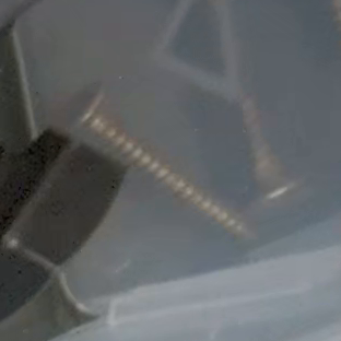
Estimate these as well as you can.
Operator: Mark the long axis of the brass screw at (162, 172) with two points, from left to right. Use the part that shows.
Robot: (77, 109) and (253, 239)
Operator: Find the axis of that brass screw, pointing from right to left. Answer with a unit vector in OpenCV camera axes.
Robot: (-0.65, -0.60, 0.47)
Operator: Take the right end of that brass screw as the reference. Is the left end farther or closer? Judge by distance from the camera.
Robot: farther
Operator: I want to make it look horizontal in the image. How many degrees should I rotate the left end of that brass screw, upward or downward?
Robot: turn it down by 36 degrees
